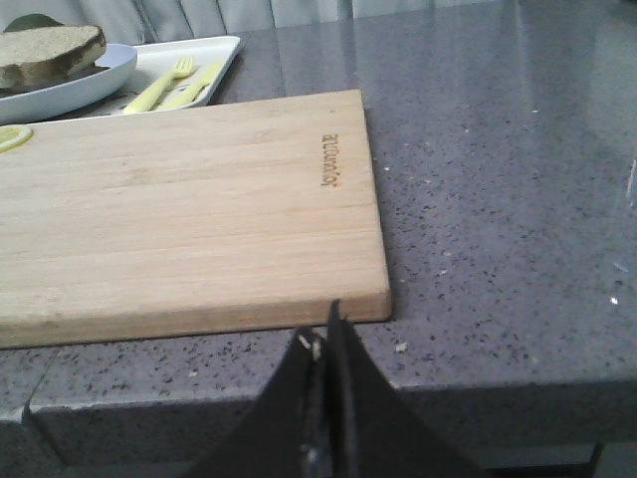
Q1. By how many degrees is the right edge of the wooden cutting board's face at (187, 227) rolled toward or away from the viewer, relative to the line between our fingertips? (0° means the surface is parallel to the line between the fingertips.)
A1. 5° toward the viewer

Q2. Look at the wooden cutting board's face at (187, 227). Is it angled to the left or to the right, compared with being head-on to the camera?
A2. to the left

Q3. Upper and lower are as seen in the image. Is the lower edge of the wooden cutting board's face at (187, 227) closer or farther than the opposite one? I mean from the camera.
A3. closer

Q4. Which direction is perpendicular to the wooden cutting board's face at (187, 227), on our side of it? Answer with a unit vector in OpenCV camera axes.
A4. x=-0.12, y=-0.81, z=-0.57

